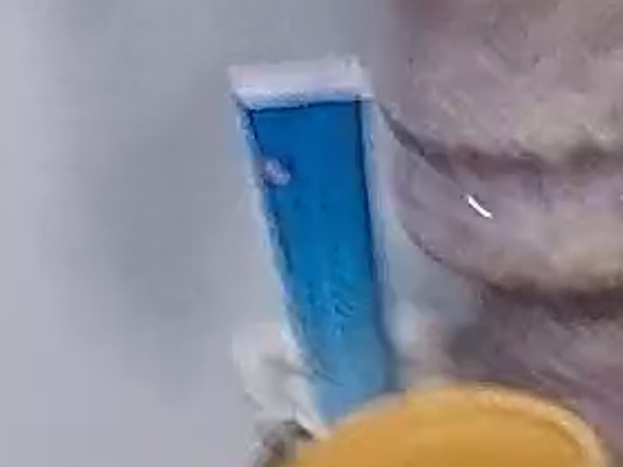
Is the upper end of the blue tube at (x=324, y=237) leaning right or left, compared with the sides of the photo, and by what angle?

left by 10 deg

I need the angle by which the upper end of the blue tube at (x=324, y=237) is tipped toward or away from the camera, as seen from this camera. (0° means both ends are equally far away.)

toward by 22 deg

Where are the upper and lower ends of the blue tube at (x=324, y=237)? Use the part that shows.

(x=295, y=56) and (x=360, y=415)

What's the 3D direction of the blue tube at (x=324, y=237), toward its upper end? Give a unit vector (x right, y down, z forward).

[-0.18, -0.91, -0.37]

